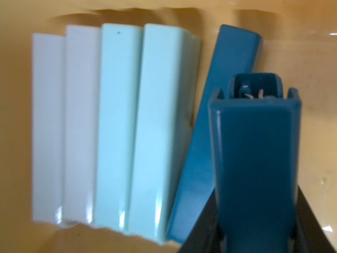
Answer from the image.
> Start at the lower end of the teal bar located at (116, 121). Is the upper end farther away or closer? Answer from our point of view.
Closer.
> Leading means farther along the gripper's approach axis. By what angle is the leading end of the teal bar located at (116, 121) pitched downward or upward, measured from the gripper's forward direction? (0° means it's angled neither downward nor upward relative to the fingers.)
66 deg up.
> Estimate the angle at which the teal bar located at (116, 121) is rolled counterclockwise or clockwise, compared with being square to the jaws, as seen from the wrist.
6 deg CW.
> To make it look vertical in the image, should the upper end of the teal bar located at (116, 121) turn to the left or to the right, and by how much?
Turn it 3 deg left.
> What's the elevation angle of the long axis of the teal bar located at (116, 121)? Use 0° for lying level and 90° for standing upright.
0 deg.
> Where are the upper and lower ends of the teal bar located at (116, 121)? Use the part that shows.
(122, 23) and (109, 236)
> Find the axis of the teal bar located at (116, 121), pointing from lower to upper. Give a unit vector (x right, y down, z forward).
x=0.02, y=-0.96, z=-0.27
